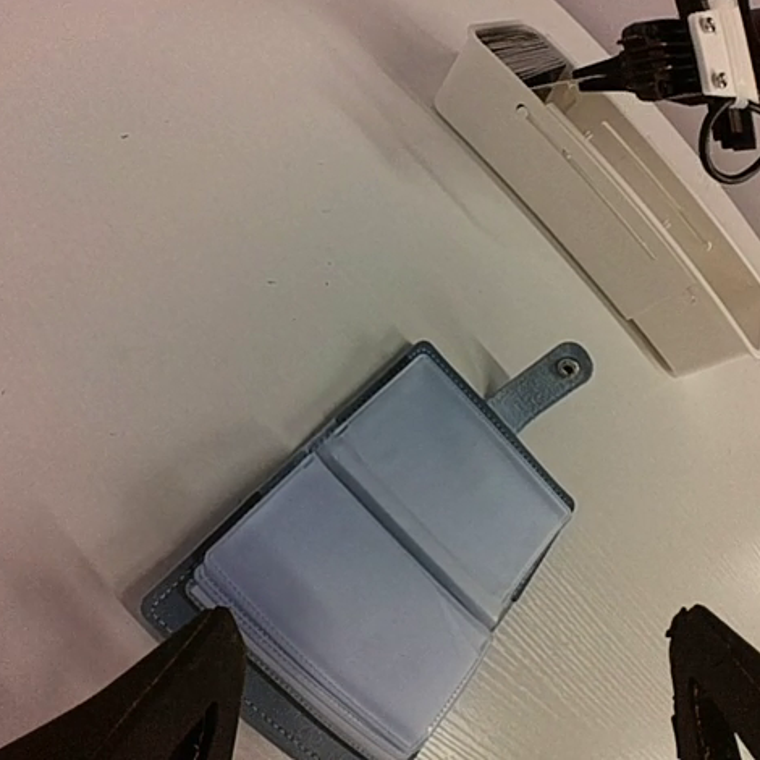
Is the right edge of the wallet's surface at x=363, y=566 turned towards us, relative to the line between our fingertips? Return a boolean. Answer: false
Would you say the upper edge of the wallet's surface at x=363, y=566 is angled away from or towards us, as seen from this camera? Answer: away
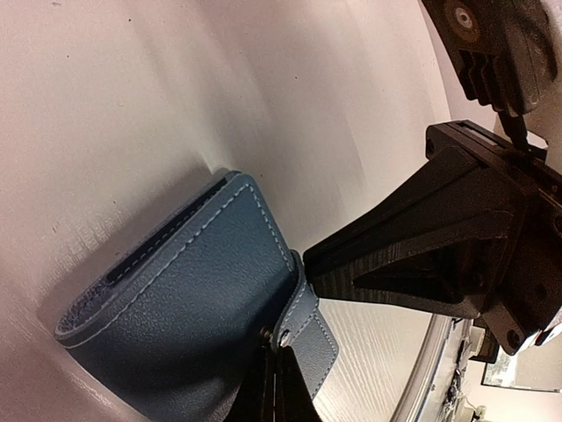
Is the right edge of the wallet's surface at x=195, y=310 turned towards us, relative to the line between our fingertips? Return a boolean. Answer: false
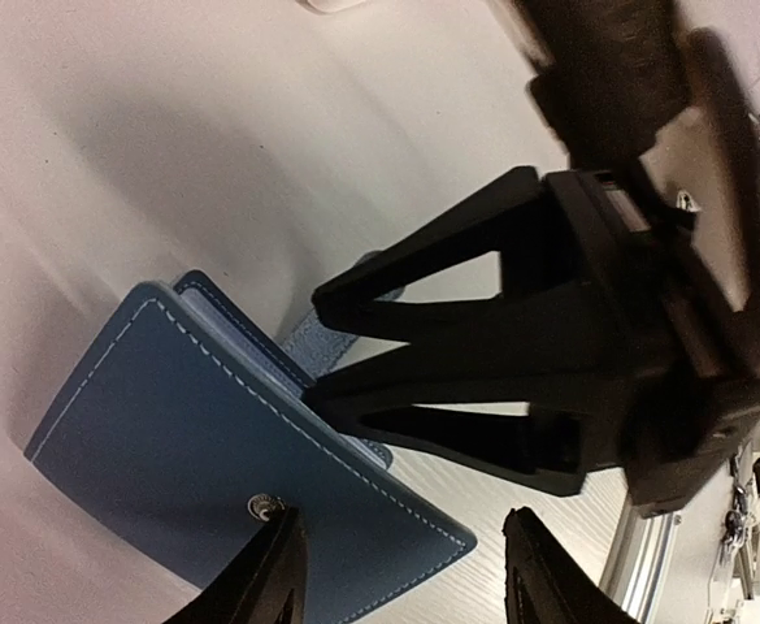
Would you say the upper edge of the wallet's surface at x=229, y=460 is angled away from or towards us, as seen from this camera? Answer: towards
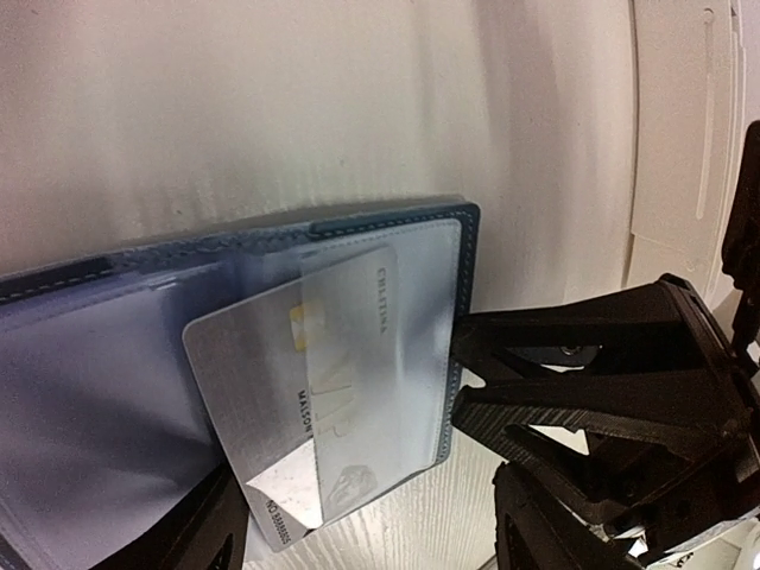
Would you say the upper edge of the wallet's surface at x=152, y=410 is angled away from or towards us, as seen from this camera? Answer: towards
